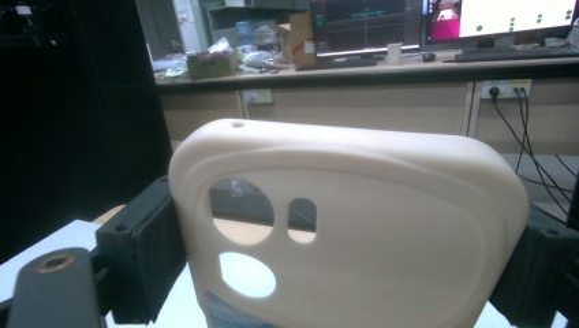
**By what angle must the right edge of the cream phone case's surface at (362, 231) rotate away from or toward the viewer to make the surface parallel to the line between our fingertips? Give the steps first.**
Normal (right, down, forward): (-0.21, 0.36, -0.91)
Line between the fingertips: (1.00, 0.01, 0.01)
Result: turn it away from the viewer by 13 degrees

